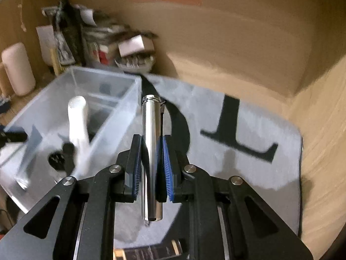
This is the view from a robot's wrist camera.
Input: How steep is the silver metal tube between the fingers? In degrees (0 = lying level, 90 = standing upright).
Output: 21 degrees
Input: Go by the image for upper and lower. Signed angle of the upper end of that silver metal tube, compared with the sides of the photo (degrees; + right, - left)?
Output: 1
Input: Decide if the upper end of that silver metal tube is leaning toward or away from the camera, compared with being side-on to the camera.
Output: away
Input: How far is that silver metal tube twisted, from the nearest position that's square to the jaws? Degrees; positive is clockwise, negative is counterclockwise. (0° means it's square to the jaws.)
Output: 1
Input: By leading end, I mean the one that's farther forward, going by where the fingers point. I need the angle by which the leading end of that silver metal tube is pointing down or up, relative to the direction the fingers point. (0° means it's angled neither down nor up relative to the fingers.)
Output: up by 47 degrees
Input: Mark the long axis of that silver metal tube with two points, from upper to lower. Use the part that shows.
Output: (151,95) and (149,221)
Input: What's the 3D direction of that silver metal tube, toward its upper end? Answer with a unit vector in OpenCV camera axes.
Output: (-0.04, -0.95, 0.31)
